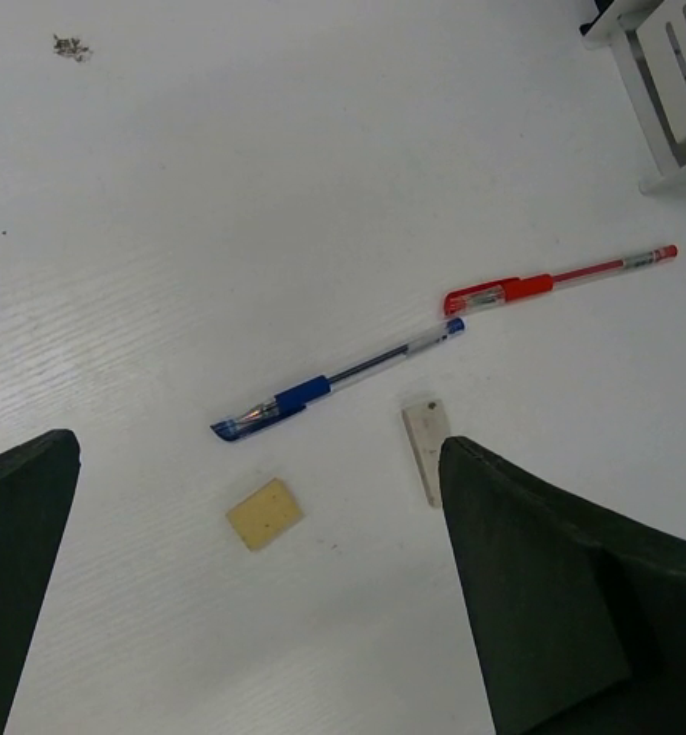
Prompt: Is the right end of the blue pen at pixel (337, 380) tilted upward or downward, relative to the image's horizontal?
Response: Up

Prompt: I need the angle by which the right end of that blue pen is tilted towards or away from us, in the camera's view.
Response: 16 degrees away

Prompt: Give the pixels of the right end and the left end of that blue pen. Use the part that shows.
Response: (463, 322) and (216, 437)

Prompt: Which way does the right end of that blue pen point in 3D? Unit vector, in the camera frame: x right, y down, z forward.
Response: x=0.87, y=-0.40, z=0.28

